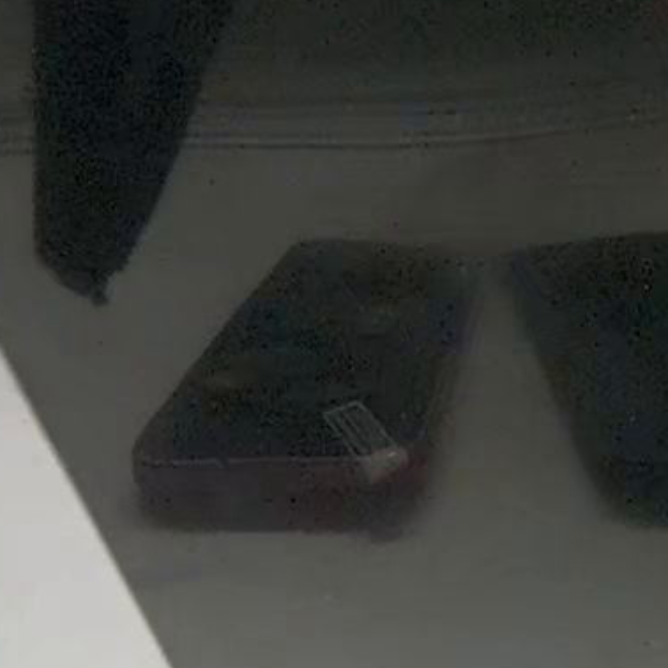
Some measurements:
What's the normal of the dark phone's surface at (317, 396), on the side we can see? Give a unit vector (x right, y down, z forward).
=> x=-0.16, y=0.78, z=-0.60
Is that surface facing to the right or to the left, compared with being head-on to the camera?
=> Left.
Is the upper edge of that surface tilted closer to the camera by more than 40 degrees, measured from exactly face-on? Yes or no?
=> Yes.
